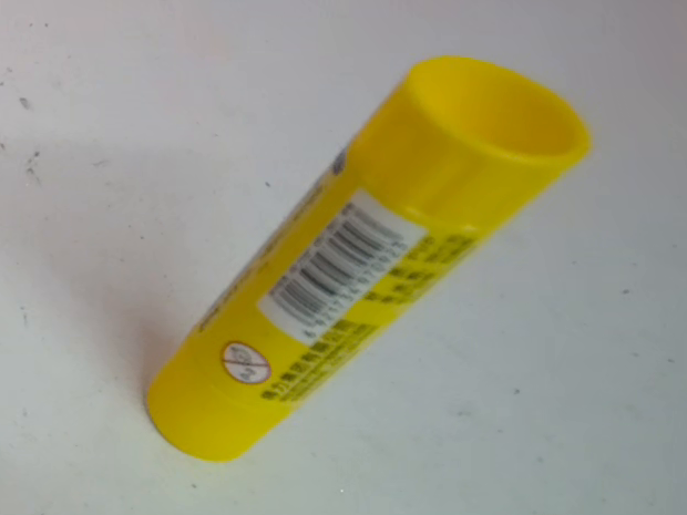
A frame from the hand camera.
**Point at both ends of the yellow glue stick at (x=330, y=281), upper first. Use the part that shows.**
(x=530, y=80) and (x=170, y=442)

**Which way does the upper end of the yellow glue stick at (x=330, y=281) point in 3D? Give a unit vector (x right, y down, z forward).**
x=0.52, y=-0.64, z=-0.56

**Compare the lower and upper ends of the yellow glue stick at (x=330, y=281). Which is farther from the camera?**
The lower end.

